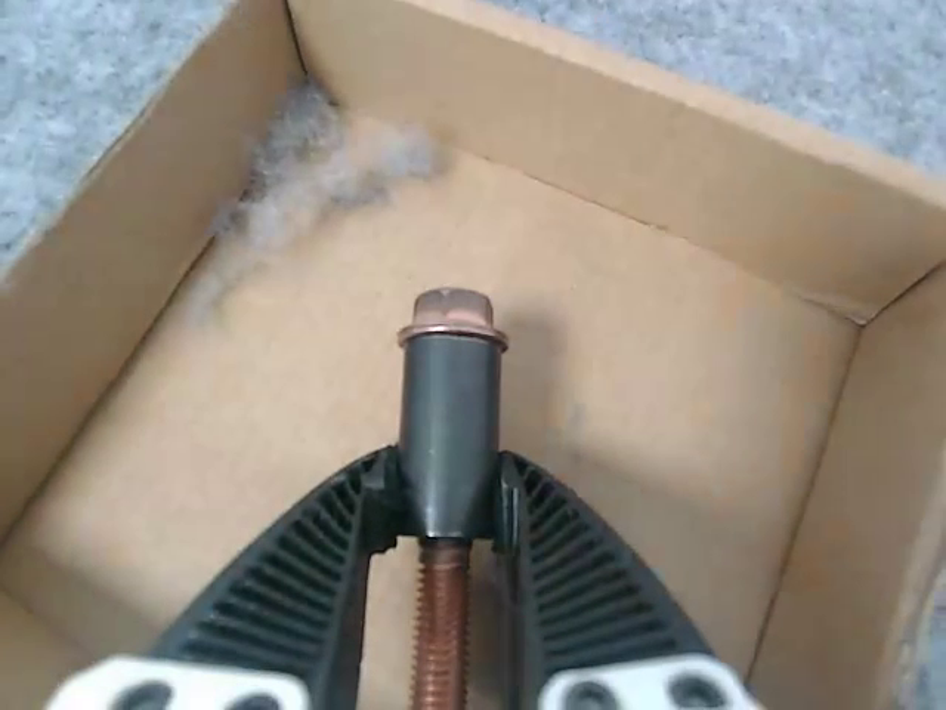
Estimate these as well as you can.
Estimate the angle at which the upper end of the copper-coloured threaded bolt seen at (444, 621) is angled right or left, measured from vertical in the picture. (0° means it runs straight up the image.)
4 degrees right.
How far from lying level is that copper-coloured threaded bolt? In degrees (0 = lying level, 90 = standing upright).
0 degrees.
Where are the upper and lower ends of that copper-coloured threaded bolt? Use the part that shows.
(449, 540) and (438, 709)
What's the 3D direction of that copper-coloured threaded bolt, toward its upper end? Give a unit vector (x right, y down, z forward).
[0.05, -0.93, 0.36]
